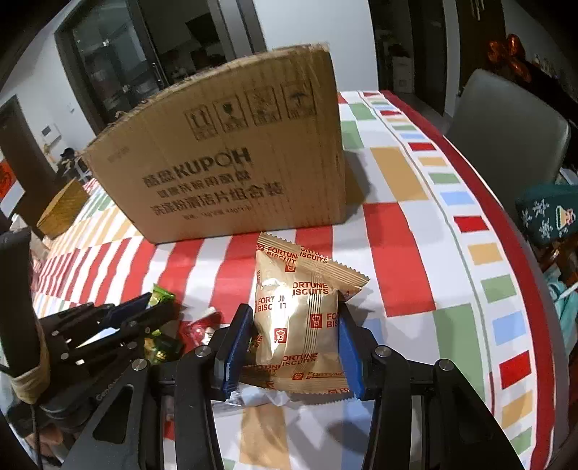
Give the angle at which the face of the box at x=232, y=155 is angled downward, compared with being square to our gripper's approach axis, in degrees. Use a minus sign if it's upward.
41
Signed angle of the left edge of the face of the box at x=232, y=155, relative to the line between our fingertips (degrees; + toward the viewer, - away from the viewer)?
-3
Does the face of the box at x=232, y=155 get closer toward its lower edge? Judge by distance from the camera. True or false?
false
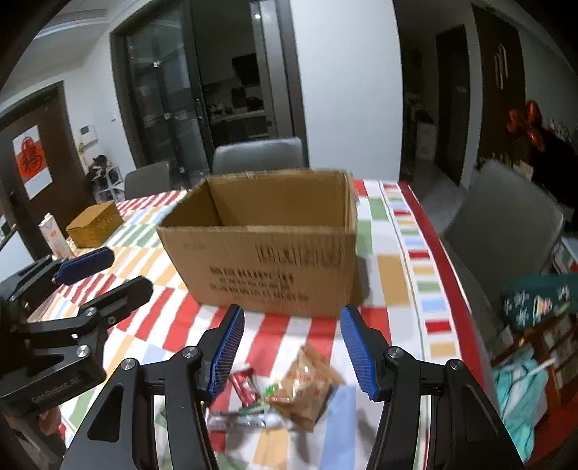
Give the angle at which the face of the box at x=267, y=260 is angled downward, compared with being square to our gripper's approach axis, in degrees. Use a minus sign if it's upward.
28
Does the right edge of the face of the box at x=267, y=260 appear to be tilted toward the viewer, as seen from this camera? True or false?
true
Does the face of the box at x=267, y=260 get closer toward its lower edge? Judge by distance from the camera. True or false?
false
